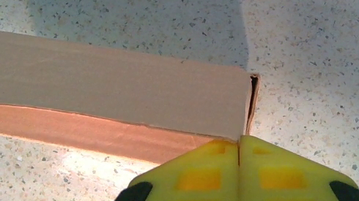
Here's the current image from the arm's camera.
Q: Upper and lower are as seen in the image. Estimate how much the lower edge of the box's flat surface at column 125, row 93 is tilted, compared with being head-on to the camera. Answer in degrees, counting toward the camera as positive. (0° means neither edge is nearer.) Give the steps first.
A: Normal (right, down, forward): [-0.11, -0.58, -0.81]
Result: 38
